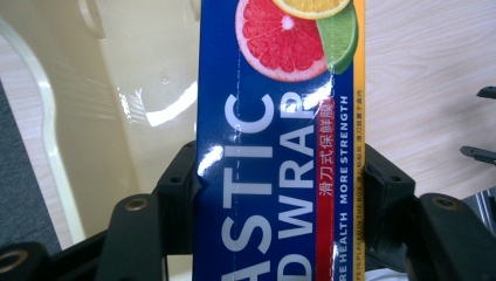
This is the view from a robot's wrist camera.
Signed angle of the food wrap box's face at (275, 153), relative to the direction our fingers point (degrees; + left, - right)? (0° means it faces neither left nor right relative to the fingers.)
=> -1
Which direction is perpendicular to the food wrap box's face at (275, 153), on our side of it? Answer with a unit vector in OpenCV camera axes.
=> x=0.02, y=-0.07, z=-1.00
